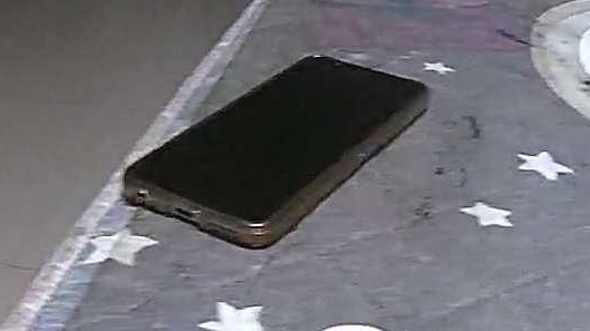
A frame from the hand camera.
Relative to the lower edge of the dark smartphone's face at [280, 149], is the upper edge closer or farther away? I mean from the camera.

Farther away.

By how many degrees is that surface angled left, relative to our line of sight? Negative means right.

-4

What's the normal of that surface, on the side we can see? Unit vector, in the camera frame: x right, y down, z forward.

x=0.04, y=-0.86, z=-0.51

